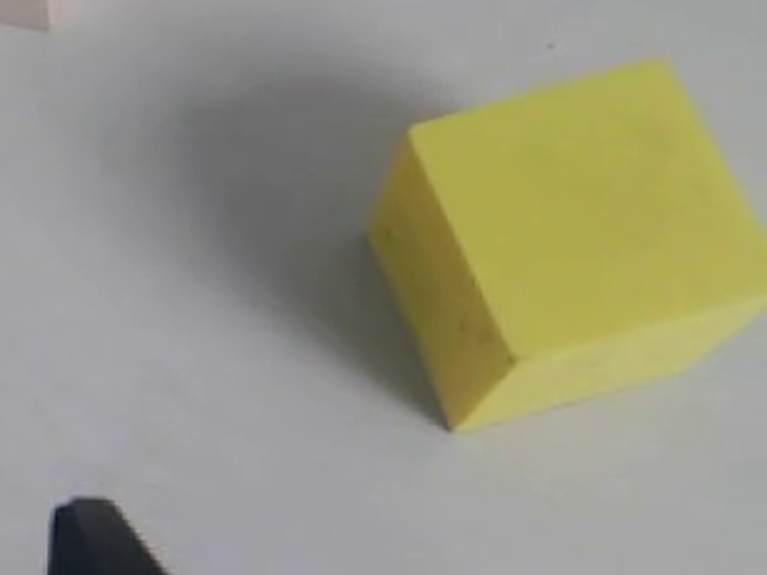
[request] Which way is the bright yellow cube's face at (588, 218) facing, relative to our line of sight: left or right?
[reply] Right.
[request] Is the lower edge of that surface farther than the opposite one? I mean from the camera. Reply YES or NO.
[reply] NO
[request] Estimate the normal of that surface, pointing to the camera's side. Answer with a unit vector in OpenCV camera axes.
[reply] [0.15, -0.36, -0.92]
